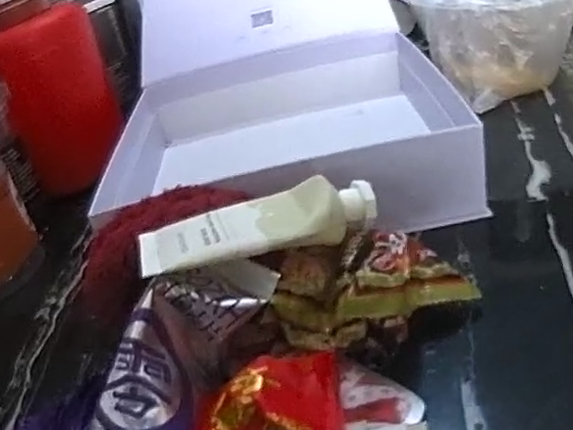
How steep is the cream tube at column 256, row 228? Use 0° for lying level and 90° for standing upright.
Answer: 6 degrees
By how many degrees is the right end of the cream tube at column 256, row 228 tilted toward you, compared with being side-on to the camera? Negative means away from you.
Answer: -6
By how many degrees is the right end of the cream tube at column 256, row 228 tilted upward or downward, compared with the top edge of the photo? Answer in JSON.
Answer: {"direction": "up", "degrees": 14}
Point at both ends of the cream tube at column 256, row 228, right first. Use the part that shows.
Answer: column 376, row 200 and column 137, row 259
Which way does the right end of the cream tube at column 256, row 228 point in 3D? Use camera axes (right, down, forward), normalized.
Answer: [0.96, -0.22, 0.16]
